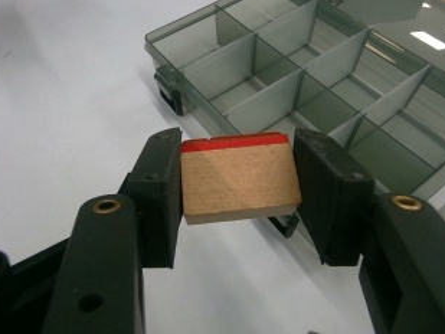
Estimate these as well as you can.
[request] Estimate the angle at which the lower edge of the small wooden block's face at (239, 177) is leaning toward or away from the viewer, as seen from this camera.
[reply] toward by 16 degrees
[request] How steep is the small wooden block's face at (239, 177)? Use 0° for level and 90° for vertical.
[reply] 14 degrees
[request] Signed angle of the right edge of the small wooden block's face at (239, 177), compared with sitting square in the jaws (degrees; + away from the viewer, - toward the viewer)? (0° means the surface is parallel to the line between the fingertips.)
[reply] 0
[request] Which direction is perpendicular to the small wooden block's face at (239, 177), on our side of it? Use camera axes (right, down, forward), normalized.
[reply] [0.03, -0.30, -0.95]
